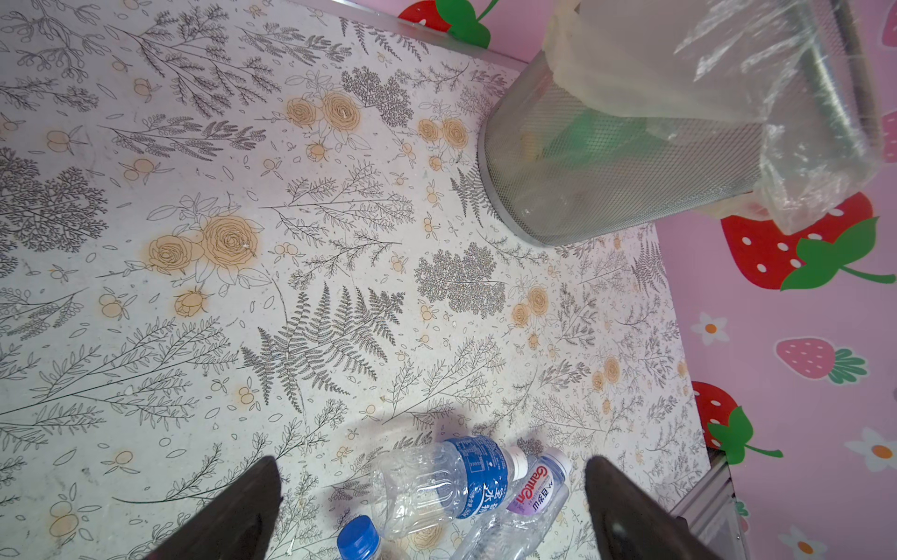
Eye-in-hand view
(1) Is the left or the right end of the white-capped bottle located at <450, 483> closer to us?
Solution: the left end
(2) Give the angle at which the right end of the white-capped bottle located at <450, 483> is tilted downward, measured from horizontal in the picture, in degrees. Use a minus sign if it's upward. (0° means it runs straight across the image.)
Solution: -20
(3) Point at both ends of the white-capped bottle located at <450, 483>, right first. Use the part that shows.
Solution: <525, 456> and <370, 512>
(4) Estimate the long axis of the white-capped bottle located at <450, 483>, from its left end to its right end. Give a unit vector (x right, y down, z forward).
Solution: [0.88, -0.02, 0.48]
